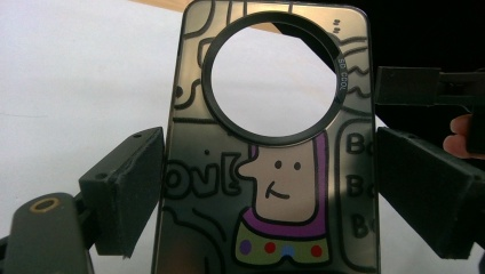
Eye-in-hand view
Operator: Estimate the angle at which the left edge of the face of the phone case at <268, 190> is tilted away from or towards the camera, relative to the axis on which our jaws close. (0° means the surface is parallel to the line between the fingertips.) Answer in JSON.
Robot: {"direction": "away", "degrees": 1}
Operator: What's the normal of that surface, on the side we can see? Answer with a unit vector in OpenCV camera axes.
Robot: [-0.01, -0.19, -0.98]
